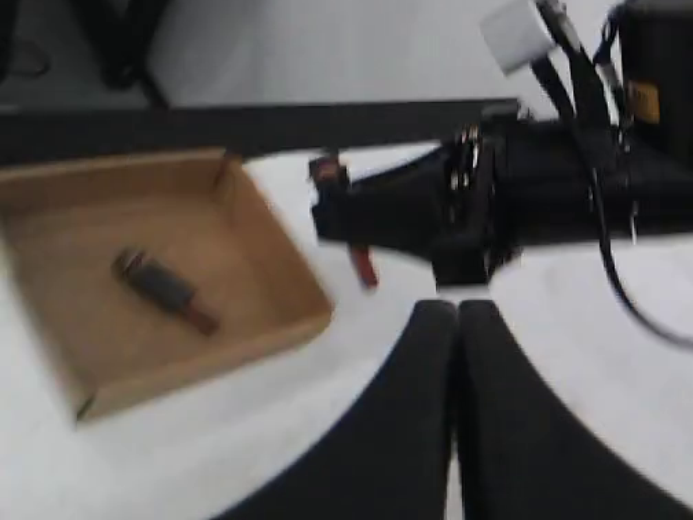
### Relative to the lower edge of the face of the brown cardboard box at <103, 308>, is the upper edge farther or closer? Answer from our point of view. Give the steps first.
Normal (right, down, forward): x=0.43, y=-0.60, z=-0.68
Result: Farther

